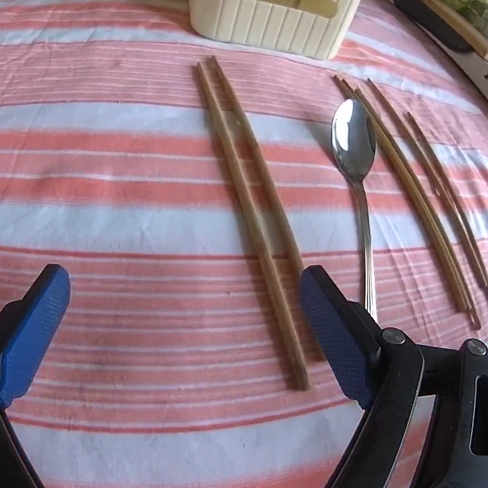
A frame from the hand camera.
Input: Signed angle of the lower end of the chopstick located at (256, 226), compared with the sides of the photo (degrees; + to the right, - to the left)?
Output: 18
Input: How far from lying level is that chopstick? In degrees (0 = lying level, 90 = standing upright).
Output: 0 deg.
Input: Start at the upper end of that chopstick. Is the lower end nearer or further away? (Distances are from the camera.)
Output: Nearer.
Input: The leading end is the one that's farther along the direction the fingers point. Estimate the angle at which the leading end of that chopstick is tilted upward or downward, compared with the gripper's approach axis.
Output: Up by 40 deg.
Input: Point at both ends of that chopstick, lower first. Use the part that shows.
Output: (303, 390) and (197, 64)
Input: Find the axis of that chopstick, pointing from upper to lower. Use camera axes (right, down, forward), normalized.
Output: [0.27, 0.90, -0.35]
